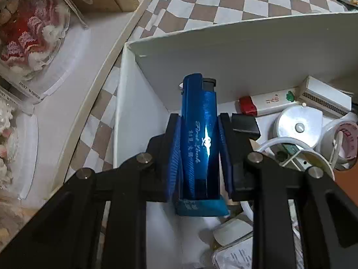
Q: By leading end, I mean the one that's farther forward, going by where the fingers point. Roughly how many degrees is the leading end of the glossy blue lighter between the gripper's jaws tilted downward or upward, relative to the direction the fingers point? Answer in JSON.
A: {"direction": "up", "degrees": 41}
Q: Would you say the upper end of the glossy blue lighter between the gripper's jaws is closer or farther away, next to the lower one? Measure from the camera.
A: Farther away.
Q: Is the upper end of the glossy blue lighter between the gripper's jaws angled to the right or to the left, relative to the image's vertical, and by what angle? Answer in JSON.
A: {"direction": "left", "degrees": 3}
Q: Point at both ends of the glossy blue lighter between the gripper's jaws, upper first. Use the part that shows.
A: x=195, y=73 and x=203, y=199
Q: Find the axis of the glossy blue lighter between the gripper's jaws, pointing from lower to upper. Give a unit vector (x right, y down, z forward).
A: x=-0.01, y=-0.96, z=0.27
